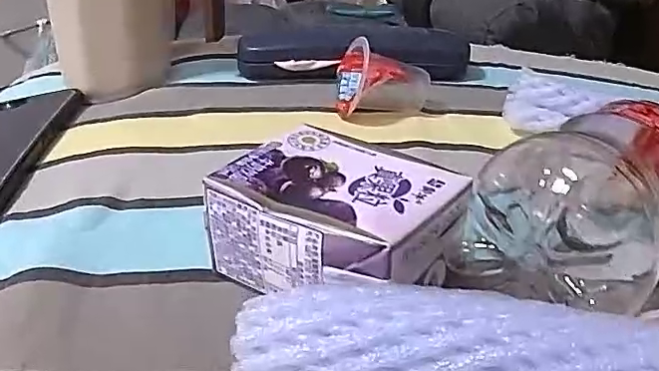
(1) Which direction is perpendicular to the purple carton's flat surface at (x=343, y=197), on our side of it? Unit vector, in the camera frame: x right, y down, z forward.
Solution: [-0.03, -0.87, -0.50]
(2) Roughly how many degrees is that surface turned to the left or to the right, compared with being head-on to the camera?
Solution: to the left by 2 degrees
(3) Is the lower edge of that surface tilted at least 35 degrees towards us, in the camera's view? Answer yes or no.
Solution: yes
